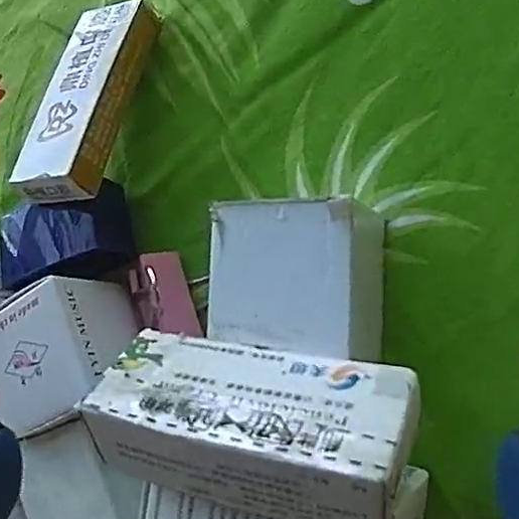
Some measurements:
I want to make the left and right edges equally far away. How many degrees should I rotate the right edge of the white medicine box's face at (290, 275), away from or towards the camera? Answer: Turn it 23° away from the camera.
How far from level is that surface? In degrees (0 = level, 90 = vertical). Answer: 1°.
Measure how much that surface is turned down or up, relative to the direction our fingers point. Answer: 20° up.
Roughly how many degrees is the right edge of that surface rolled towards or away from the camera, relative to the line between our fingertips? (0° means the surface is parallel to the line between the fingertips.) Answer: 26° towards.
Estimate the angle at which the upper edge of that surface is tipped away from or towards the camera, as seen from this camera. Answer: 3° away.
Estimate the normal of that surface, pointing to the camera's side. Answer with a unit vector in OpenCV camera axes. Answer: (-0.44, -0.07, -0.90)
